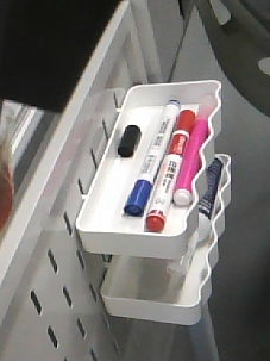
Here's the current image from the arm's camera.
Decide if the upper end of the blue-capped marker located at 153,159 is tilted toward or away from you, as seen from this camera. away
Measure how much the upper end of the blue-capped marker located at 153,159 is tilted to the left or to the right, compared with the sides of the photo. 21° right
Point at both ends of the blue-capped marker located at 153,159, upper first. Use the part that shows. 176,100 and 131,215
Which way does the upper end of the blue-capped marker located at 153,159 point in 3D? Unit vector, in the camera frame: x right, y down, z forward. x=0.25, y=-0.66, z=0.71
